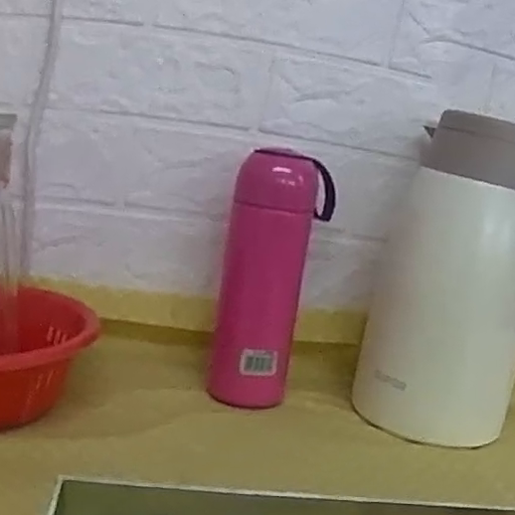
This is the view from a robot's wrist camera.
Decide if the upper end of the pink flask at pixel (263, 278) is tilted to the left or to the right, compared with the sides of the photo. Right
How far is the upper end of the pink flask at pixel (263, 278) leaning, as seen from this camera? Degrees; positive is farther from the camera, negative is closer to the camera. -9
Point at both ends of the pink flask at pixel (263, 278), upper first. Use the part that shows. (288, 151) and (241, 407)
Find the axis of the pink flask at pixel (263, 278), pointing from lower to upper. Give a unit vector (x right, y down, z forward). (0.17, -0.98, -0.13)
